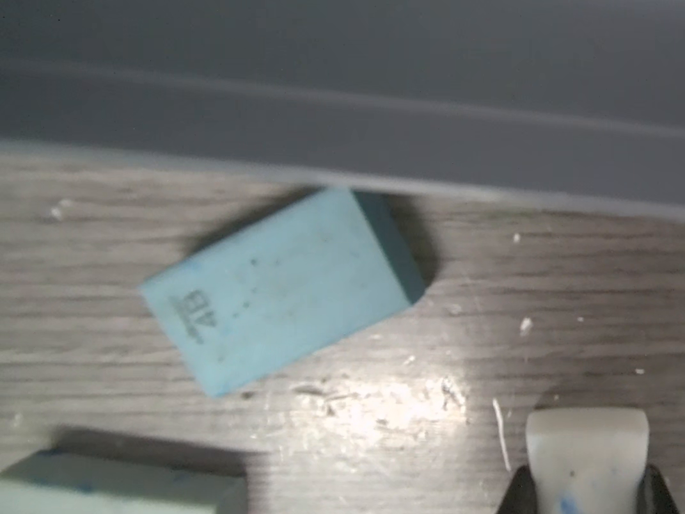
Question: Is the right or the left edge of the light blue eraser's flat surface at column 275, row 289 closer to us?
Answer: right

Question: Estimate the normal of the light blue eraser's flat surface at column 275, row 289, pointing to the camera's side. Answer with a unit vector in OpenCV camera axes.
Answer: [-0.43, 0.27, -0.86]

